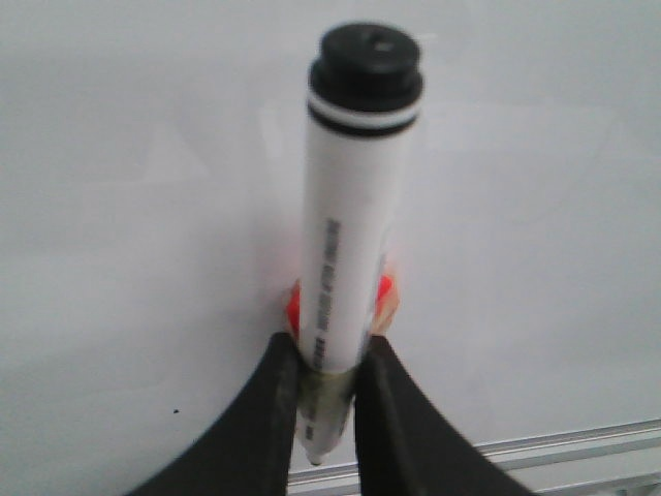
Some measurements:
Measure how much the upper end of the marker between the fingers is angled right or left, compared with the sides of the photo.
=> right by 7 deg
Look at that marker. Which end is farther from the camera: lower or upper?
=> lower
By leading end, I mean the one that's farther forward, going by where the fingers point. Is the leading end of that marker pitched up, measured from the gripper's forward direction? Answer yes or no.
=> no
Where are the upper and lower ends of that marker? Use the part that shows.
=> (369, 23) and (318, 464)
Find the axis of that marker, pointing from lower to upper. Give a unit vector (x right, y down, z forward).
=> (0.06, -0.71, -0.70)
